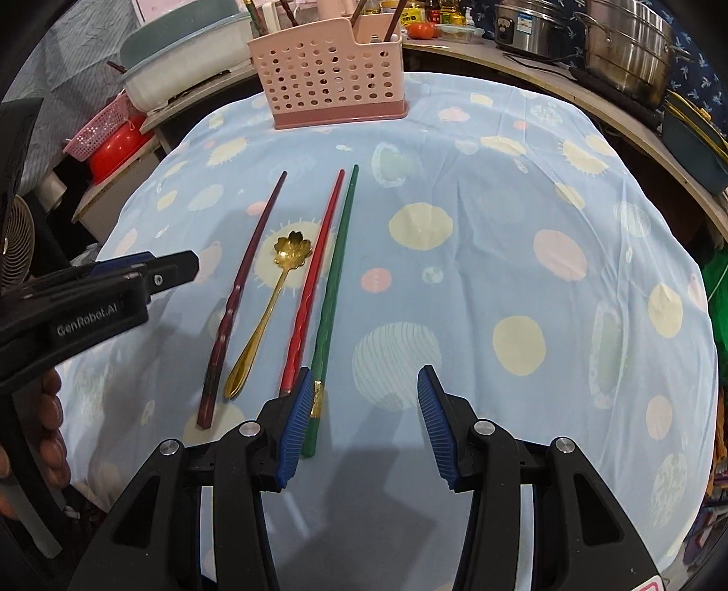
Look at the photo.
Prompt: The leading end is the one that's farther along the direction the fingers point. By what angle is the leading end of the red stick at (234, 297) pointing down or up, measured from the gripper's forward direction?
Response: up by 45°

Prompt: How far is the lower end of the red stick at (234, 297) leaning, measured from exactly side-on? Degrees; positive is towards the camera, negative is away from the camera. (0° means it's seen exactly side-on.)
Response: 34

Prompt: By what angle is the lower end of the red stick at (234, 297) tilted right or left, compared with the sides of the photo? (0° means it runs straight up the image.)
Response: left by 18°

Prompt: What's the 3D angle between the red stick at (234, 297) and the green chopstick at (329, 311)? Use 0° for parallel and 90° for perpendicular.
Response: 1°

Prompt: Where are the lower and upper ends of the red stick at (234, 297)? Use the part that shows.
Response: (202, 429) and (285, 171)

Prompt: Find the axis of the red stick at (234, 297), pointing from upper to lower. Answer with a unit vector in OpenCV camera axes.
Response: (-0.06, 0.84, -0.54)

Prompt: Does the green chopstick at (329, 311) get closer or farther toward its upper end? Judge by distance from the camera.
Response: farther

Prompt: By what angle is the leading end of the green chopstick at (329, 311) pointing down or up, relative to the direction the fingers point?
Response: up by 44°

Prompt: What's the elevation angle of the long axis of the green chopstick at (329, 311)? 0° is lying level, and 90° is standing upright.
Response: 1°

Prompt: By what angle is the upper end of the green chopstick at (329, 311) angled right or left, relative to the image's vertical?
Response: right by 9°

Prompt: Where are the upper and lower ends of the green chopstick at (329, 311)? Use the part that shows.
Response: (355, 164) and (309, 458)

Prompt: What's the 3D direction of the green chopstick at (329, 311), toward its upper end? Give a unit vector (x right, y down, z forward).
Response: (0.07, -0.84, 0.54)

